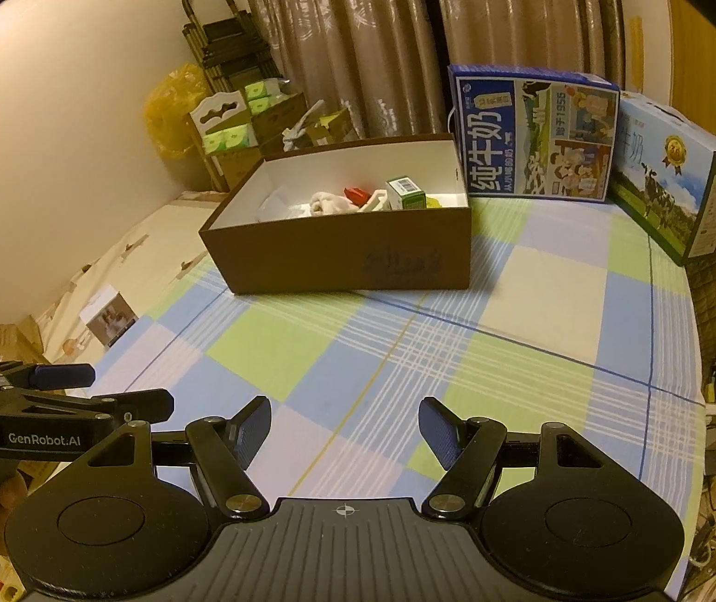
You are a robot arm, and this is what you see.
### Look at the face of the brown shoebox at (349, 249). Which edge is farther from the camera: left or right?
Left

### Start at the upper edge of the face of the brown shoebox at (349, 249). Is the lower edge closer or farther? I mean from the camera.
Farther

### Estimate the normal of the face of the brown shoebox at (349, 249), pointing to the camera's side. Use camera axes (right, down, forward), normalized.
(-0.15, 0.73, -0.67)

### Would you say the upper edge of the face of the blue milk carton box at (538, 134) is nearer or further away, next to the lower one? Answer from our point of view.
Nearer

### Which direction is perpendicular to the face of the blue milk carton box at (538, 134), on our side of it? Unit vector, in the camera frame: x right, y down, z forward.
(-0.18, 0.73, -0.66)

